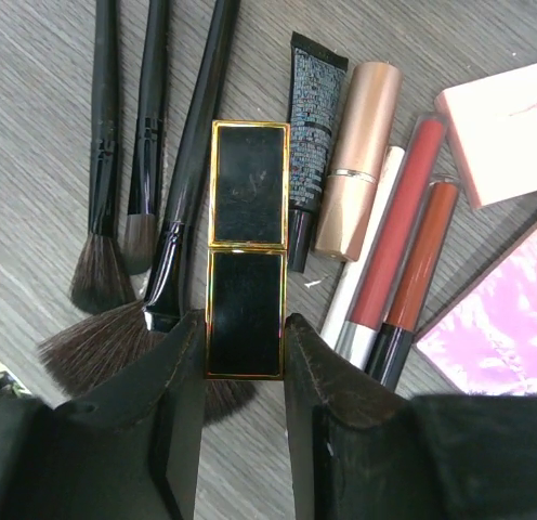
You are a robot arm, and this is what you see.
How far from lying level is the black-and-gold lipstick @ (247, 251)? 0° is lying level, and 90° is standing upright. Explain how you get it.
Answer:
Ends: lower (245, 379); upper (249, 121)
Axis, upper to lower (right, down, forward): [-0.01, 1.00, -0.10]
Up: [0.02, -0.10, -0.99]
Result: 0°.
